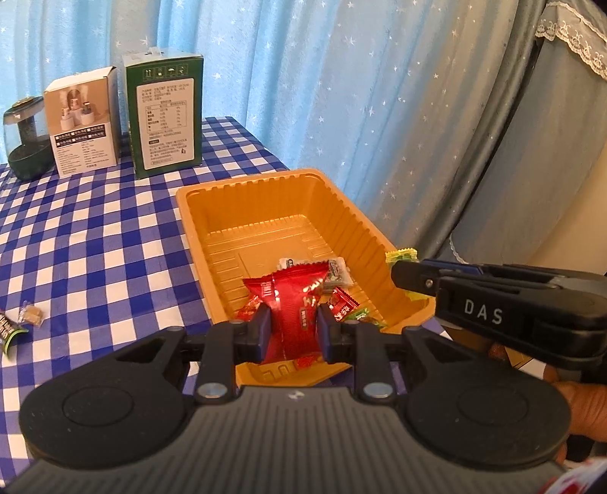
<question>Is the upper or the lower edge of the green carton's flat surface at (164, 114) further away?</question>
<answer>the lower edge</answer>
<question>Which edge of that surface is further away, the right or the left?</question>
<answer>the right edge</answer>
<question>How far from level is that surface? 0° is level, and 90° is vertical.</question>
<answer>88 degrees</answer>
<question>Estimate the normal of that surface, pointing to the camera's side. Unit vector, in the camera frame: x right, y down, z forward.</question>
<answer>[0.54, 0.65, -0.54]</answer>
